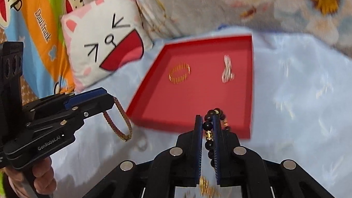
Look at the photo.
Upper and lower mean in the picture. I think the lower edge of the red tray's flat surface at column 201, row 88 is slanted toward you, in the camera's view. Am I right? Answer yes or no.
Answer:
Yes
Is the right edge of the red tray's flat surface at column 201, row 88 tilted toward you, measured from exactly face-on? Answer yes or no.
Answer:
Yes
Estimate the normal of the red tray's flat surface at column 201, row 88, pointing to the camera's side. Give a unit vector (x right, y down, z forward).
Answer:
x=-0.40, y=-0.58, z=-0.71
